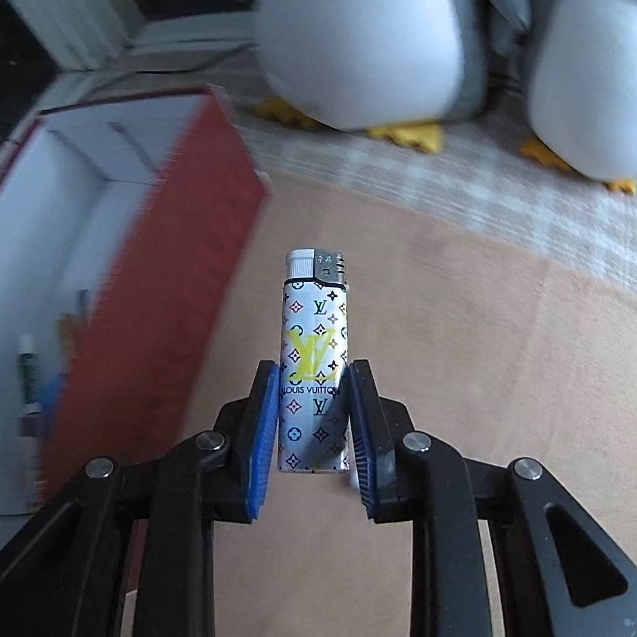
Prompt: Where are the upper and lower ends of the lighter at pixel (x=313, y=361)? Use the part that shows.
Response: (x=317, y=249) and (x=308, y=472)

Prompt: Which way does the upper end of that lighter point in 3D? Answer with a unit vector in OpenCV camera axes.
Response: [0.04, -0.98, 0.21]

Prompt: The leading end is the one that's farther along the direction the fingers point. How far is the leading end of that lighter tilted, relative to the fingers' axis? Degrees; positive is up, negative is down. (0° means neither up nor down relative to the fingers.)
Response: 56

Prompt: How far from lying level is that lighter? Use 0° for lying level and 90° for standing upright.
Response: 4°.

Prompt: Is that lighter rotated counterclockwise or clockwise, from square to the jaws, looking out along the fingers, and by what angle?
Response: 3° clockwise.

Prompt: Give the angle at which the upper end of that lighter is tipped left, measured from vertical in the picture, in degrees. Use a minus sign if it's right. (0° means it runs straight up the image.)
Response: -2

